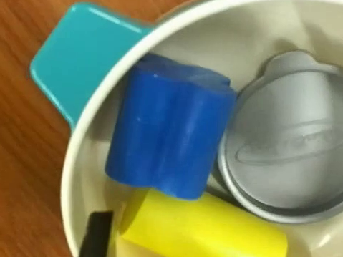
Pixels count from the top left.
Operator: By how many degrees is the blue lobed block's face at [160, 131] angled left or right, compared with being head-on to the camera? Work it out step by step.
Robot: Normal (right, down, forward): [-0.07, 0.25, -0.96]
Result: 5° left
